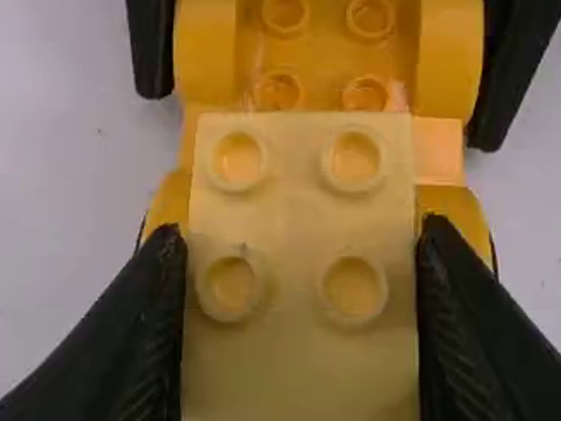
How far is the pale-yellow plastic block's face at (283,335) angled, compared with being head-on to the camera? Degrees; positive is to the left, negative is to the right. 7
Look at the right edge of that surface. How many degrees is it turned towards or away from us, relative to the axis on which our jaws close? Towards us by 6 deg
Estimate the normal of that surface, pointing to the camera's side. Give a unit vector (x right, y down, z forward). (-0.13, -0.10, -0.99)
